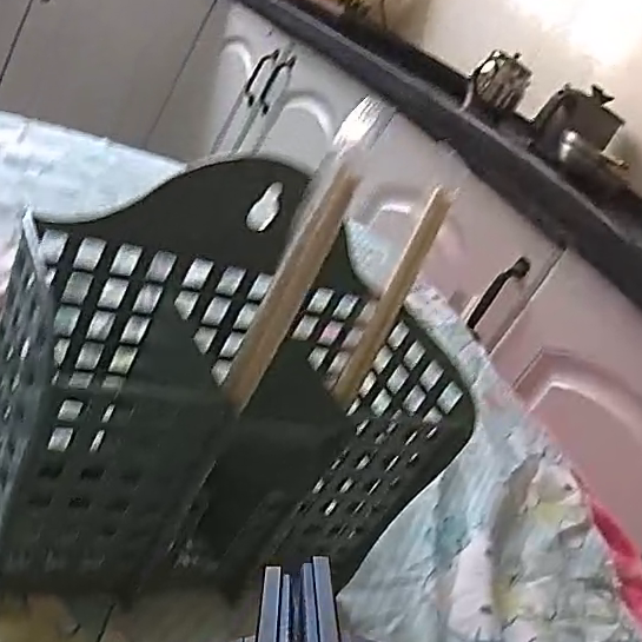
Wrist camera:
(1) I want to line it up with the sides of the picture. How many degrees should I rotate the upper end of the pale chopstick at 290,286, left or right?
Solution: Turn it left by 27 degrees.
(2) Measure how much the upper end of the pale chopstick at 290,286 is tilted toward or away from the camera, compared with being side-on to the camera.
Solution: Toward the camera by 35 degrees.
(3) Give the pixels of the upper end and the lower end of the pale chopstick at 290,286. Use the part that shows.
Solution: 352,167 and 230,407
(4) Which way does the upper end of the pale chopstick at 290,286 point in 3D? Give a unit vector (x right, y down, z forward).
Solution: [0.40, -0.72, -0.57]
